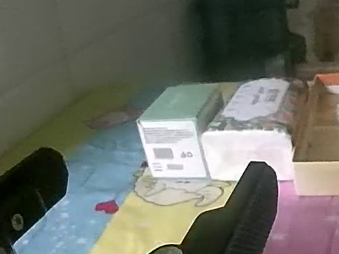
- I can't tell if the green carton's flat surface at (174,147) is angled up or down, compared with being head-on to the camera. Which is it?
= Down
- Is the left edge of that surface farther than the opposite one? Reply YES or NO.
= YES
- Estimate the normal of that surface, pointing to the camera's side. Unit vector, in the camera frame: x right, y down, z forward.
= x=-0.36, y=0.42, z=-0.83
